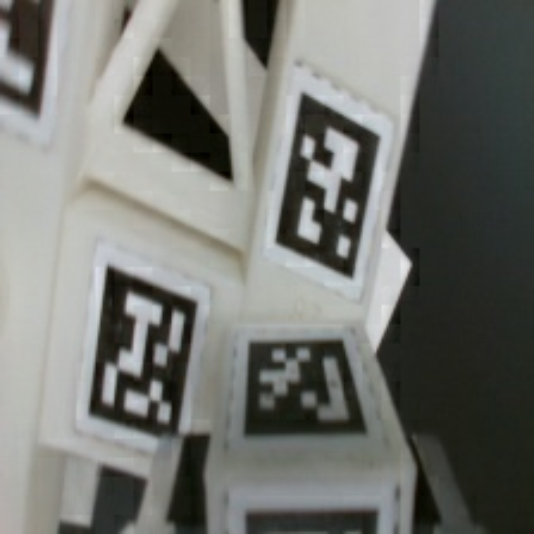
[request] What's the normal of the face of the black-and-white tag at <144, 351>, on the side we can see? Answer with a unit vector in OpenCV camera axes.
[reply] (0.13, 0.22, -0.97)
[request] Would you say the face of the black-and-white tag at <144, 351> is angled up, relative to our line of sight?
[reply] no
